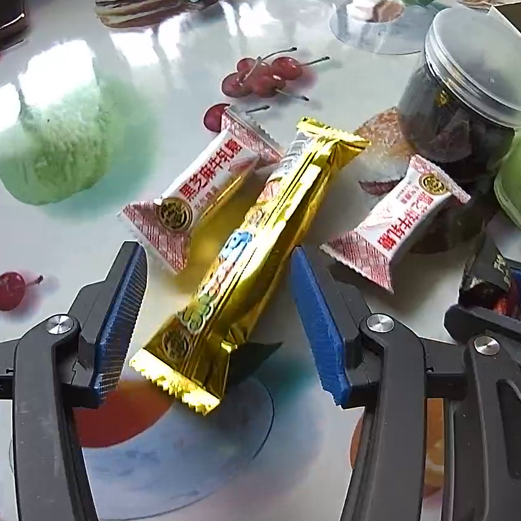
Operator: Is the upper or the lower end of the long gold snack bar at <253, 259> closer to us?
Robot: lower
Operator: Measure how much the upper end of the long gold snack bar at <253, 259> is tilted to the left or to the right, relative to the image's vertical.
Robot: right by 31°
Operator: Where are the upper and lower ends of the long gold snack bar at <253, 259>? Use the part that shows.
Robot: <332, 120> and <166, 391>
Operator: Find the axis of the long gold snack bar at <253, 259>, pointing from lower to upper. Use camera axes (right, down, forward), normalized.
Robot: (0.49, -0.83, 0.26)
